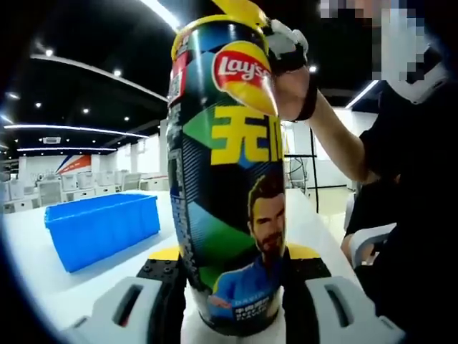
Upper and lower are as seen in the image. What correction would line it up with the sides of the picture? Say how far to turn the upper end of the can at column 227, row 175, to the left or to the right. Turn it 3 deg right
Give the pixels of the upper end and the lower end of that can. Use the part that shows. column 222, row 15 and column 239, row 336
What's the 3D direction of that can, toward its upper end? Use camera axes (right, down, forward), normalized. x=-0.05, y=-1.00, z=-0.01
